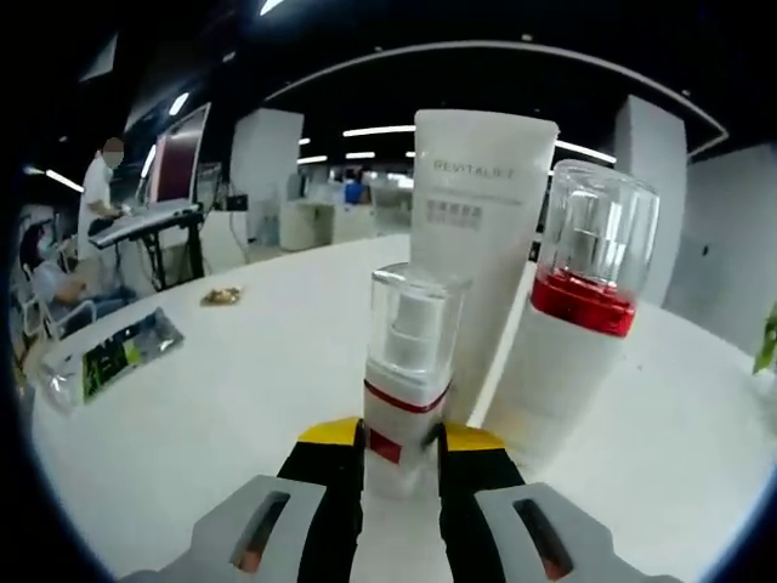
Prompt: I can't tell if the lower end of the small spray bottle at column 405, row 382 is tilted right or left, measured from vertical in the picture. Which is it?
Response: Left

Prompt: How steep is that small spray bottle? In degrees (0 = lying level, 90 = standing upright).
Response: 81 deg

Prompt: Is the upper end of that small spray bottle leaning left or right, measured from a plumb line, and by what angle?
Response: 1 deg right

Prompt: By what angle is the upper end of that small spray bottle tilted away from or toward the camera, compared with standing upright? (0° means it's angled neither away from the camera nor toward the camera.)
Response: 9 deg away from the camera

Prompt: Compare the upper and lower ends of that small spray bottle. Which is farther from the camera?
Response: The lower end

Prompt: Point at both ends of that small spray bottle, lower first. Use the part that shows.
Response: column 386, row 496 and column 422, row 266

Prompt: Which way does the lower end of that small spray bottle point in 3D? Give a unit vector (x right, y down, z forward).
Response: x=-0.11, y=0.97, z=0.22

